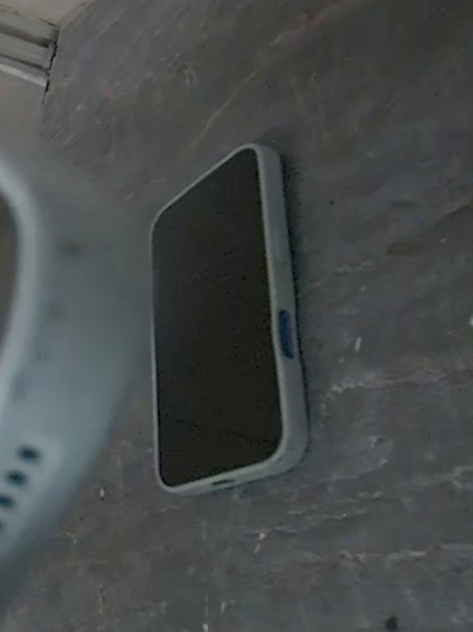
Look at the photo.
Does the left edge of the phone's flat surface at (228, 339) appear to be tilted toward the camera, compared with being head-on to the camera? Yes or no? no
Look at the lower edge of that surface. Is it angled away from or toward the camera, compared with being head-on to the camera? toward the camera
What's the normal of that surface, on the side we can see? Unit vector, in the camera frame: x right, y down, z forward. x=-0.75, y=-0.26, z=-0.61
